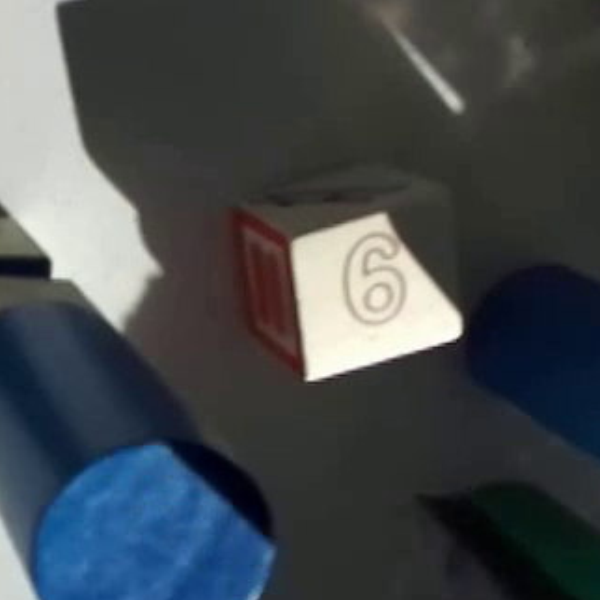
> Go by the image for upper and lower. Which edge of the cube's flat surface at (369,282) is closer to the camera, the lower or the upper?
upper
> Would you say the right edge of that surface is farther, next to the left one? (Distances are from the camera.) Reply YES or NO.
YES
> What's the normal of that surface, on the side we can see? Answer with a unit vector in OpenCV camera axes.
[0.38, 0.27, -0.89]
